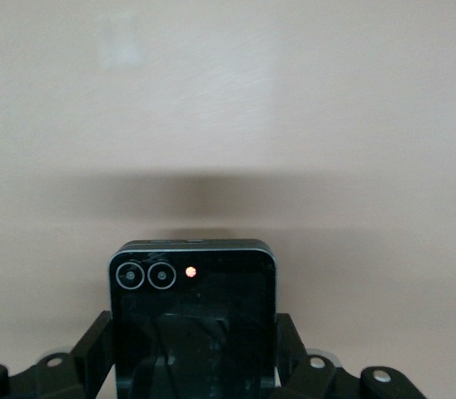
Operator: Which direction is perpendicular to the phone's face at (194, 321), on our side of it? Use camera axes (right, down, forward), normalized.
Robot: x=0.04, y=0.10, z=-0.99
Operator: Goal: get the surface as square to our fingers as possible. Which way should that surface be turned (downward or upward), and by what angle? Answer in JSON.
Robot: {"turn": "up", "degrees": 1}
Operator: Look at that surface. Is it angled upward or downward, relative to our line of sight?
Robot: Down.
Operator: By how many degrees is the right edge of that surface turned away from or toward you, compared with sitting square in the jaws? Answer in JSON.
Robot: {"direction": "none", "degrees": 0}
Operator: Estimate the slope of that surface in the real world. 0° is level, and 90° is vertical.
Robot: 6°.
